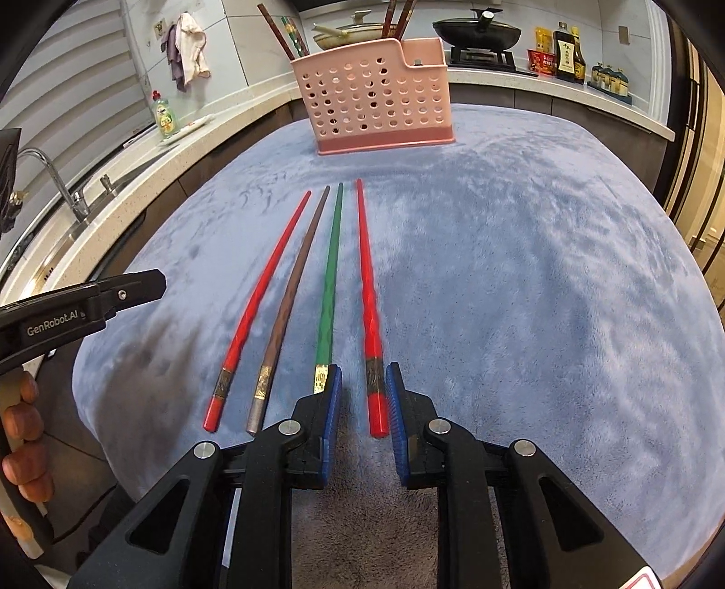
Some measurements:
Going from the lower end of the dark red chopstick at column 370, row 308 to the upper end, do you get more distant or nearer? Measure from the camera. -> more distant
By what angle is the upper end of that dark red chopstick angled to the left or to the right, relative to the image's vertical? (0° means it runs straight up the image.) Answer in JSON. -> {"direction": "left", "degrees": 5}
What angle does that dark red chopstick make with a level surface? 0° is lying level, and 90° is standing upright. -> 0°
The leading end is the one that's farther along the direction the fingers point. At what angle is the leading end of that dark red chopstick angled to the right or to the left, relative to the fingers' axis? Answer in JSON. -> {"direction": "left", "degrees": 4}
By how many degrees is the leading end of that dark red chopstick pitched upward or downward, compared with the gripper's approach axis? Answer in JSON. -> {"direction": "up", "degrees": 36}
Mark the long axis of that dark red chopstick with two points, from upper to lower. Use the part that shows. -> column 359, row 178 and column 379, row 437
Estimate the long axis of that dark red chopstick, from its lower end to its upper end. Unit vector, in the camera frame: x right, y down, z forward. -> (-0.05, -0.75, 0.66)
